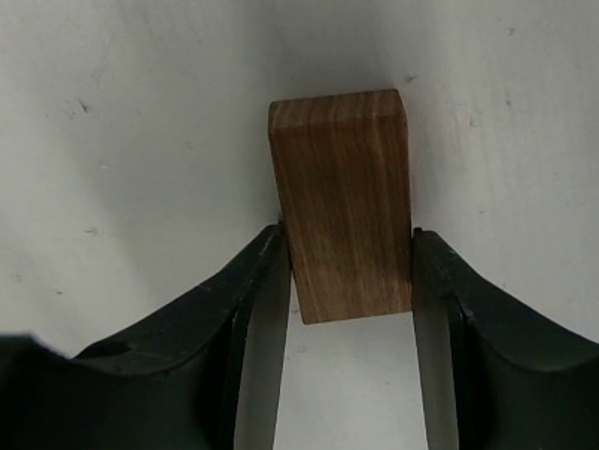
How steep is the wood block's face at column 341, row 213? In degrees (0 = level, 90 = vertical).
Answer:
1°
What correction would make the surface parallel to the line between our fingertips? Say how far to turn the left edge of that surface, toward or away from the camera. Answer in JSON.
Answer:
{"turn": "away", "degrees": 5}
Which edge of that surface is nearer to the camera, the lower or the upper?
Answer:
the upper edge
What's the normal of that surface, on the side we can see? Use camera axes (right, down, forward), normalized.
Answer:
[0.01, 0.61, -0.79]
